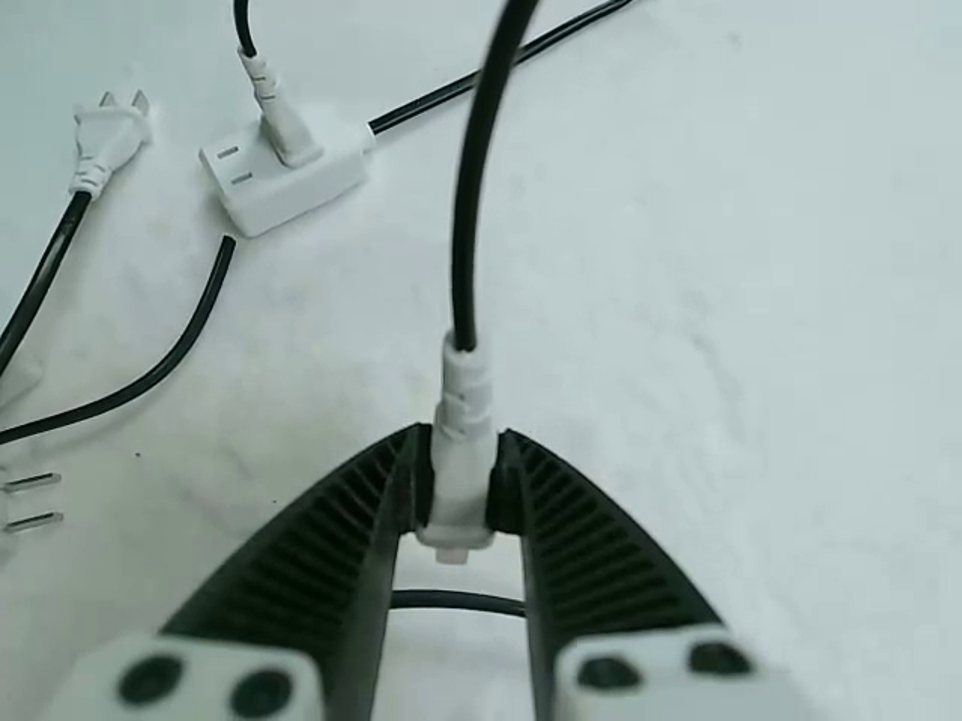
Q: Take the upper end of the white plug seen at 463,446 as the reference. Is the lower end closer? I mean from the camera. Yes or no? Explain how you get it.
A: Ends: lower 453,563; upper 472,335
Axis, upper to lower (right, down, forward): x=-0.08, y=0.93, z=0.37
Result: No
